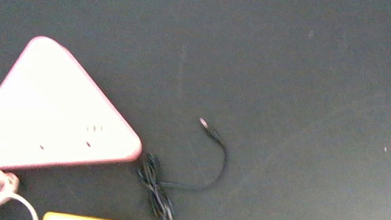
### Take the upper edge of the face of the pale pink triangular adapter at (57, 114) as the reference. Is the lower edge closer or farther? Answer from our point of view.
Closer.

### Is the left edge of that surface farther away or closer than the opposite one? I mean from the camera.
Farther away.

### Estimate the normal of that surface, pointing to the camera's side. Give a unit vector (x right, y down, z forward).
[-0.09, -0.21, -0.97]

